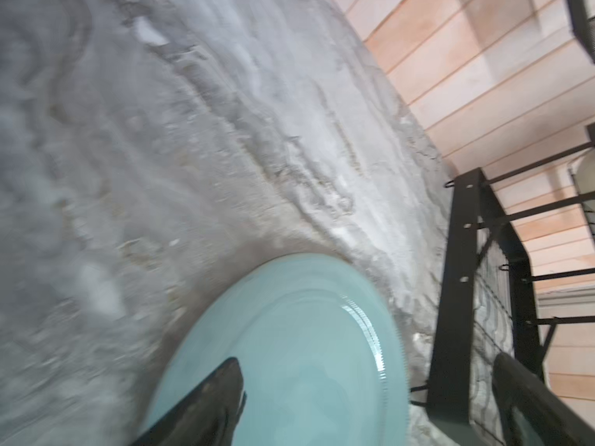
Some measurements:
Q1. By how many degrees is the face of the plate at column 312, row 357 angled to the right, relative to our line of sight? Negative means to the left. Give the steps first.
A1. Normal (right, down, forward): (0.53, -0.23, -0.81)
Result: 36

